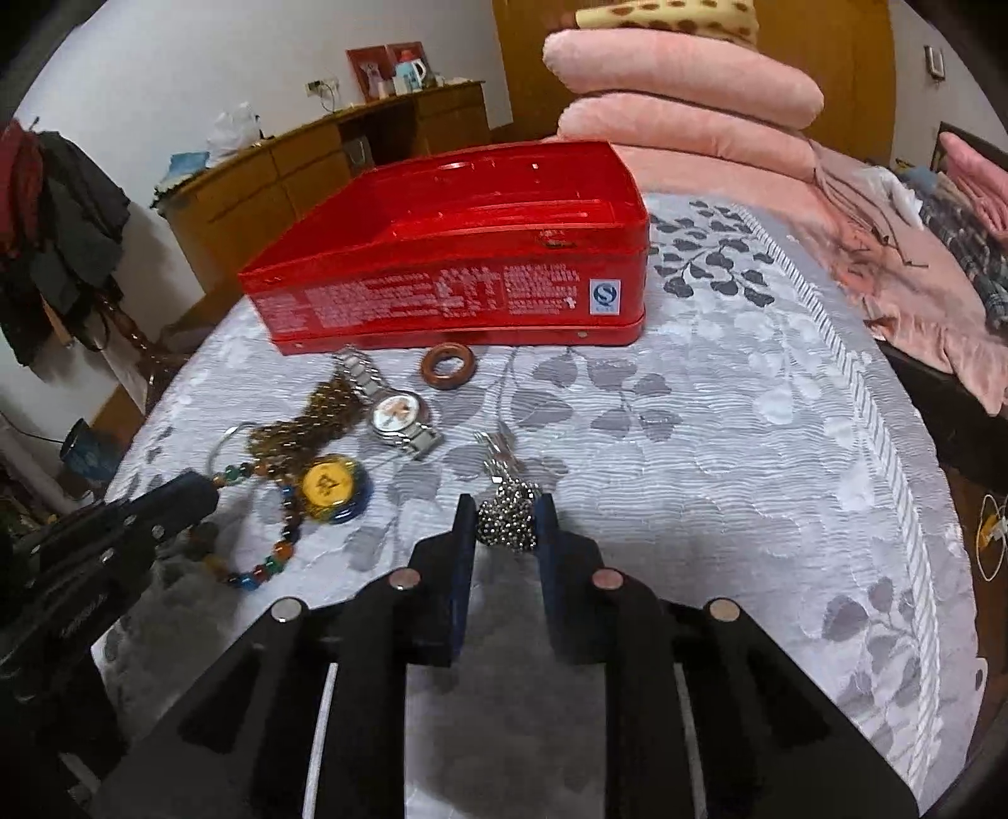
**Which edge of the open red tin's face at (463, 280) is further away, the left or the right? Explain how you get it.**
Normal (right, down, forward): x=-0.14, y=0.75, z=-0.64
Result: the left edge

